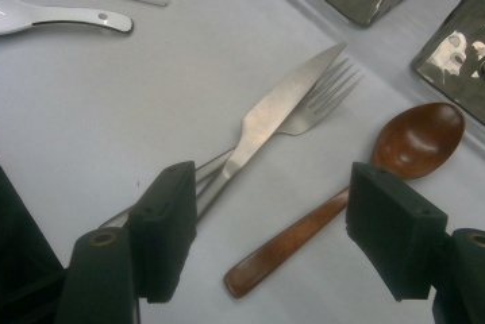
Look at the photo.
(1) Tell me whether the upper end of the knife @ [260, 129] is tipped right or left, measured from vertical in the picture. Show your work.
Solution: Ends: upper [335, 36]; lower [192, 213]
Result: Right.
